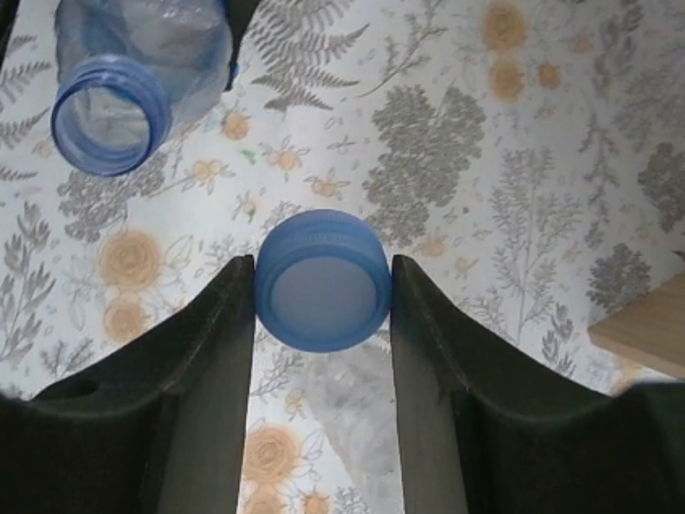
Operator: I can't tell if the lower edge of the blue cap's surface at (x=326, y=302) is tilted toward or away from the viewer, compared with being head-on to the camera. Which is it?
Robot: away
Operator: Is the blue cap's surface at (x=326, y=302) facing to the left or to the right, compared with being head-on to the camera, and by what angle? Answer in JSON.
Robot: {"direction": "right", "degrees": 3}
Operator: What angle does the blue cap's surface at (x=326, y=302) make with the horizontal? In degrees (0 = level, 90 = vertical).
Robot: 24°
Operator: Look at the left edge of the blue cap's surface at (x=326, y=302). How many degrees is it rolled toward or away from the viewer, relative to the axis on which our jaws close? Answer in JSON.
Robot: {"direction": "toward", "degrees": 3}
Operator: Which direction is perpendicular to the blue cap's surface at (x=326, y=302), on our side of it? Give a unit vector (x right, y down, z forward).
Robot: (0.06, 0.48, -0.87)
